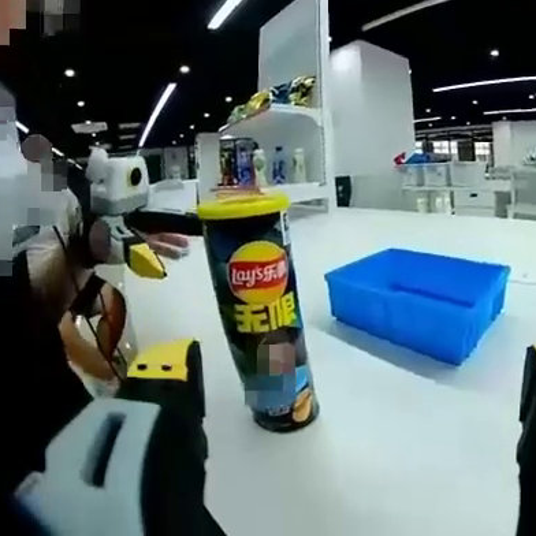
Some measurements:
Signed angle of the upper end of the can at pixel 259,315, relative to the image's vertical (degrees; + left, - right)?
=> 12
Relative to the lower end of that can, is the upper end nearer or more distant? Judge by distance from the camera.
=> nearer
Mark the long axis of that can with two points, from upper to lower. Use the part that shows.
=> 242,195 and 291,430
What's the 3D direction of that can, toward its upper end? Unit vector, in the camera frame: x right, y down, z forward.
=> [-0.12, -0.93, -0.34]
